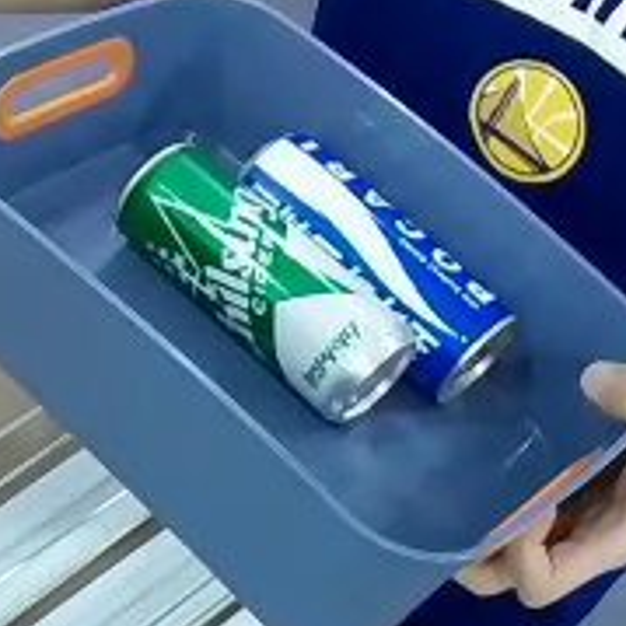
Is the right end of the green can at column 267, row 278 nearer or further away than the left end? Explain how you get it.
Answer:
Ends: right column 384, row 395; left column 145, row 165
Axis, left to right (right, down, forward): x=0.68, y=0.68, z=-0.28
Result: nearer
